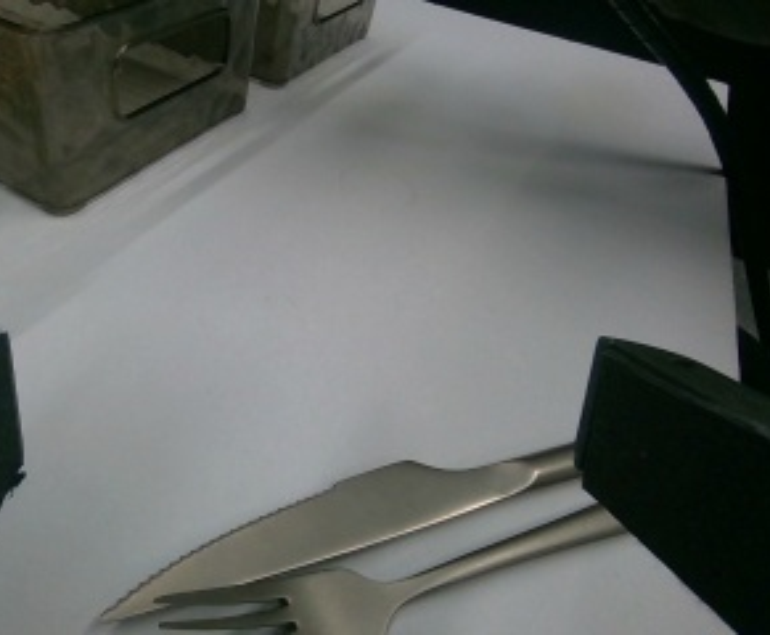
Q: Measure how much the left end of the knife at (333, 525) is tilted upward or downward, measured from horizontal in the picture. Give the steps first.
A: Ends: left (97, 597); right (573, 450)
Result: downward by 17 degrees
